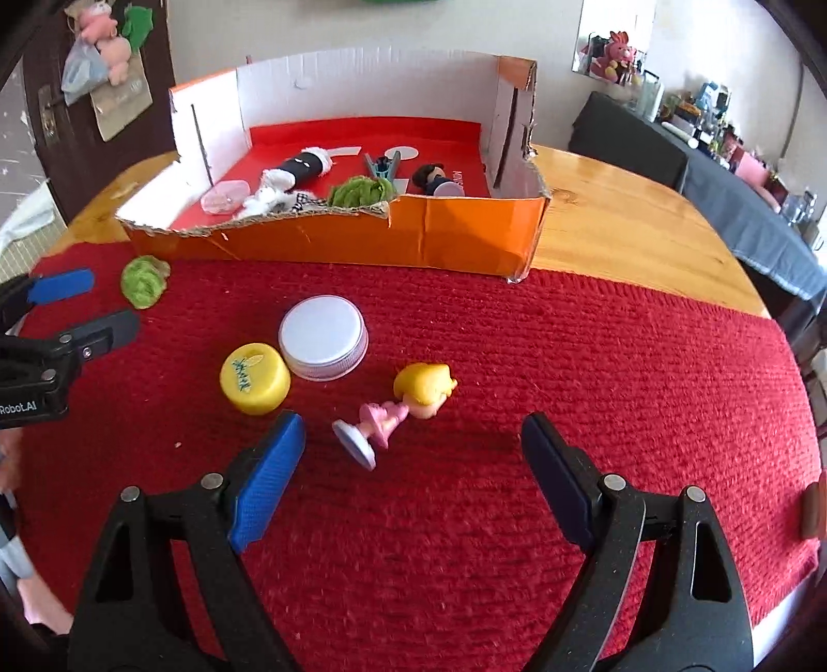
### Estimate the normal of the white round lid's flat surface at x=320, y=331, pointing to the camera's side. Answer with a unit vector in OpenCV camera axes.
[0.02, -0.56, -0.83]

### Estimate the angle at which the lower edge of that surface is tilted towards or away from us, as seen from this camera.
36 deg towards

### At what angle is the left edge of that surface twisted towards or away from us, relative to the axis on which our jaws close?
0 deg

